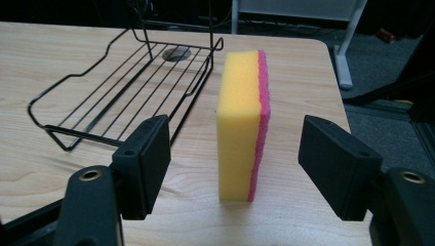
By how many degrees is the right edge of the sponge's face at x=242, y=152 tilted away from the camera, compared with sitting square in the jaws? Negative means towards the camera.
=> -3
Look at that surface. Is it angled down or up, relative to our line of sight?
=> down
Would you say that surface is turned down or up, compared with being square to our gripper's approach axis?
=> down
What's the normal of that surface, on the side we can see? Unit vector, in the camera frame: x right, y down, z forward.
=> [-0.06, 0.73, -0.68]
